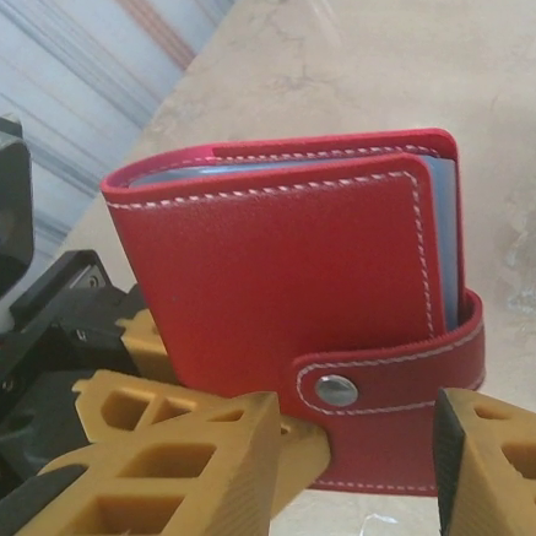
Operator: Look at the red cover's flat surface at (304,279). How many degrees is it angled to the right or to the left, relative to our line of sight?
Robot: 15° left
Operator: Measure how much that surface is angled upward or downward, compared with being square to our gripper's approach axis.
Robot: 1° down
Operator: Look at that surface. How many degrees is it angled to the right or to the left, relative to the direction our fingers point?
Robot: 6° left
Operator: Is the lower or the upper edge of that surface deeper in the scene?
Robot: lower
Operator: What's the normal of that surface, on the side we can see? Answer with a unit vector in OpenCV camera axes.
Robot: x=-0.28, y=0.52, z=-0.81
